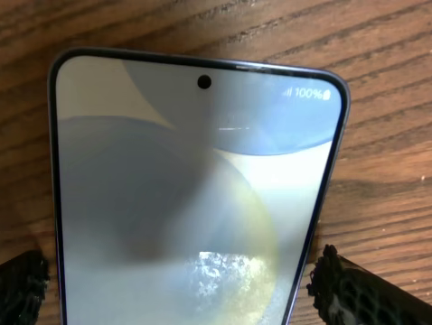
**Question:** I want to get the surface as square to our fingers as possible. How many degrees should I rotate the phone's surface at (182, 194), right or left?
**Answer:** Turn it left by 1 deg.

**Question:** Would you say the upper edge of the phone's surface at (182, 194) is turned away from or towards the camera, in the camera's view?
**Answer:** Towards.

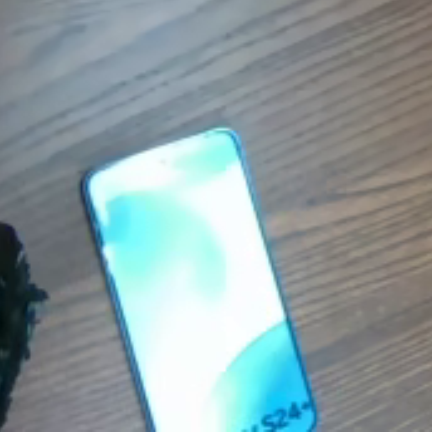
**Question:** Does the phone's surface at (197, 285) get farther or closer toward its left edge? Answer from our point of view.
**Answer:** Closer.

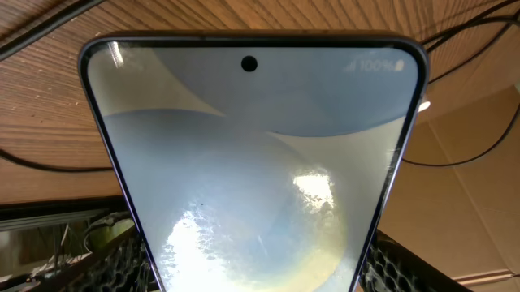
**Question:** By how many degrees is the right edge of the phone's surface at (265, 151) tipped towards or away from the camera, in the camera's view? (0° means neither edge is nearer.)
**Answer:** Towards by 1 deg.

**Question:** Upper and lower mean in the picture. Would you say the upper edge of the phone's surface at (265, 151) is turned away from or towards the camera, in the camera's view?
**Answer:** Towards.

